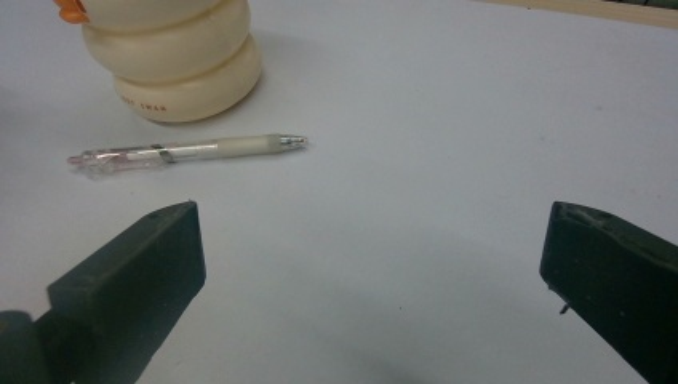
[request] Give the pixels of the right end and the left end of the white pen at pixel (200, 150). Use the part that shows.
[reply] (307, 140) and (68, 164)
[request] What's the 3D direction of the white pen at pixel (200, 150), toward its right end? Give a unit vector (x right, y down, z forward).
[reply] (1.00, -0.09, -0.03)
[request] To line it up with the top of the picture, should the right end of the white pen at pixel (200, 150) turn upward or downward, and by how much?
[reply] turn it down by 6°
